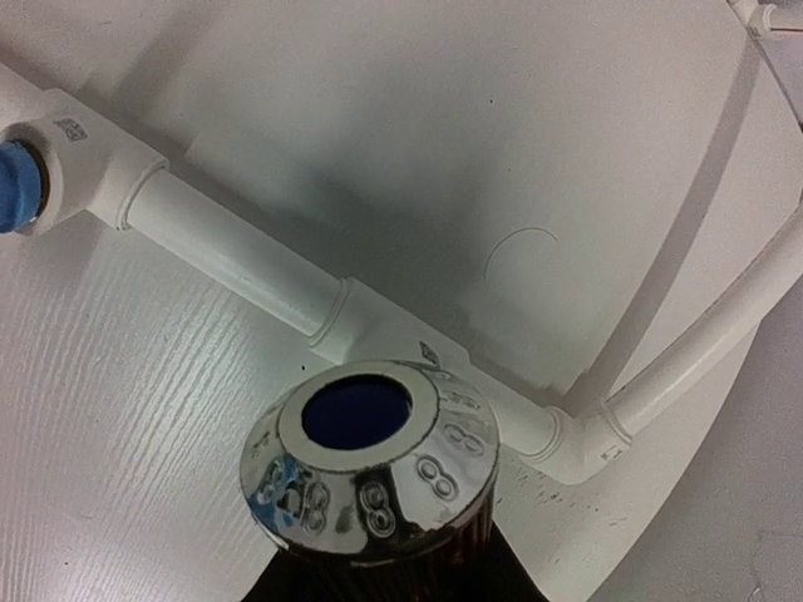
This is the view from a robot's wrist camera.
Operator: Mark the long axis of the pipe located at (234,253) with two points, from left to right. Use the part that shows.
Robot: (138,191) and (330,313)
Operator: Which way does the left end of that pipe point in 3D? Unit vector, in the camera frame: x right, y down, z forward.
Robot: (-0.80, -0.52, -0.31)
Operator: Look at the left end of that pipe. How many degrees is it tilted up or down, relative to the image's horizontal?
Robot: Up by 32°
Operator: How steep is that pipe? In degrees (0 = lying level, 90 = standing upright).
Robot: 1°
